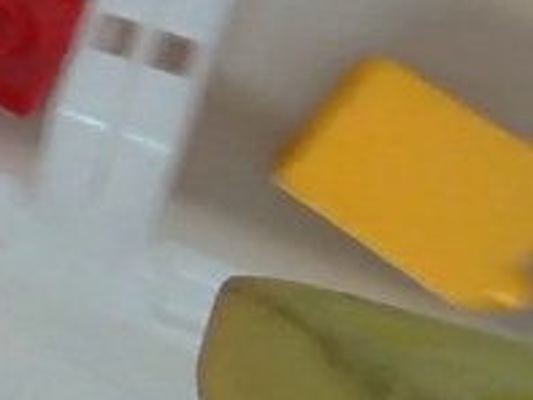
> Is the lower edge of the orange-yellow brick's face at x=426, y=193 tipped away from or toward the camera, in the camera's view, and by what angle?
7 degrees away
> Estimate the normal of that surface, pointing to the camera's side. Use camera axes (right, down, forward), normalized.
[0.02, 0.14, -0.99]
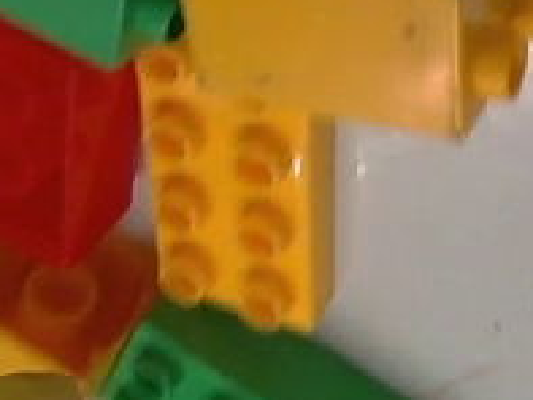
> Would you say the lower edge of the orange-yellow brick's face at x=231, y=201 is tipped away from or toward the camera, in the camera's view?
Away
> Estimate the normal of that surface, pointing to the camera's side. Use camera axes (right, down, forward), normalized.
[-0.42, 0.61, -0.68]
